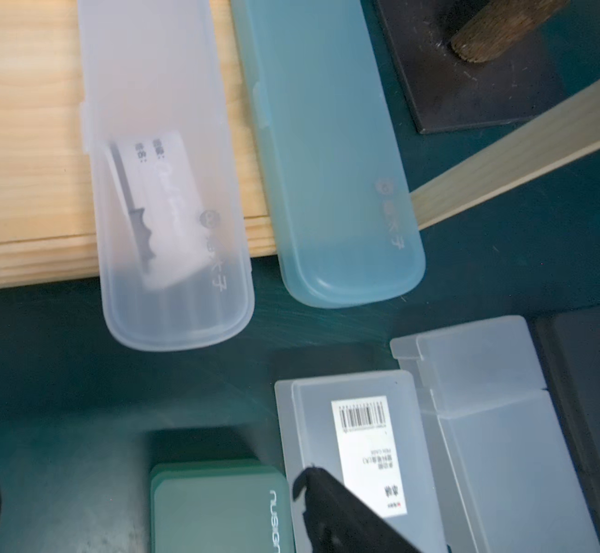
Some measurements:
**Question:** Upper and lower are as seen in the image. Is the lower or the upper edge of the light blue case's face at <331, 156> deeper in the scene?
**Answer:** Upper.

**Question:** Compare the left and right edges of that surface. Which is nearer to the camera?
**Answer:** Left.

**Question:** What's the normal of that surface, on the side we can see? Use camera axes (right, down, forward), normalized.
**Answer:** x=0.50, y=-0.21, z=-0.84

